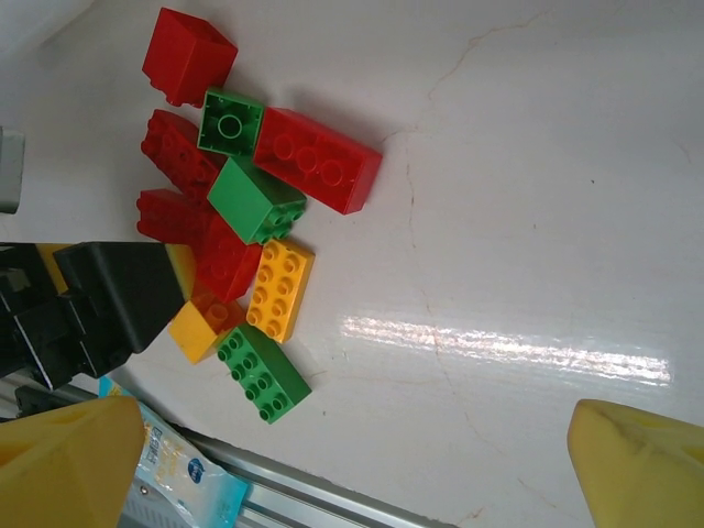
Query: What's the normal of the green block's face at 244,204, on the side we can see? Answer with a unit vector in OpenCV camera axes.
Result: x=-0.49, y=0.24, z=-0.84
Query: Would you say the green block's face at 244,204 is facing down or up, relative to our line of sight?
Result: Down.
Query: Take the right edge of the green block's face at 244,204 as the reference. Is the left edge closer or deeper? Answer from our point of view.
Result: Deeper.
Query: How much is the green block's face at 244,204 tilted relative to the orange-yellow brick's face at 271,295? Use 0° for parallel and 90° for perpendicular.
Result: 3°.
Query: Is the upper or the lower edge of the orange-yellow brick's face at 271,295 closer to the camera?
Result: The upper edge.
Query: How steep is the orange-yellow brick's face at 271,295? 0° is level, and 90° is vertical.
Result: 3°.
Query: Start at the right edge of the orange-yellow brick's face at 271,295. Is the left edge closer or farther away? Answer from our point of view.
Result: Farther away.
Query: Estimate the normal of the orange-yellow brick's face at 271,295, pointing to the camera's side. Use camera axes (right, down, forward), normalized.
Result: x=-0.45, y=0.25, z=-0.86
